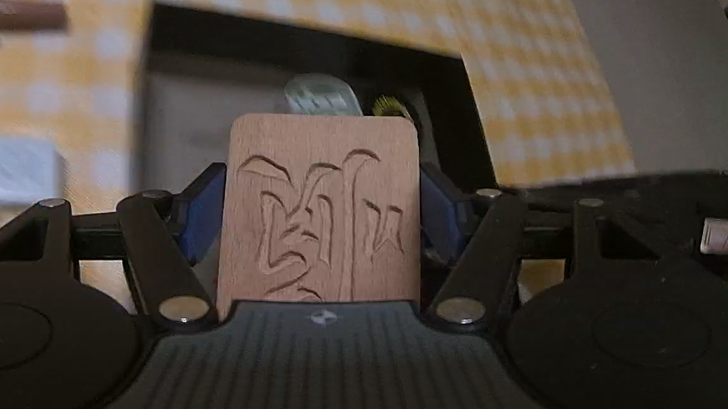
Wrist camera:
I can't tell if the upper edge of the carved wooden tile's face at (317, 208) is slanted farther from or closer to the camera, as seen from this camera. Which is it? farther
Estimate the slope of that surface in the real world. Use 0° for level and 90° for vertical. 23°
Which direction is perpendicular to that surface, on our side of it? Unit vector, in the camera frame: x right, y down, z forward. [0.12, -0.19, -0.97]
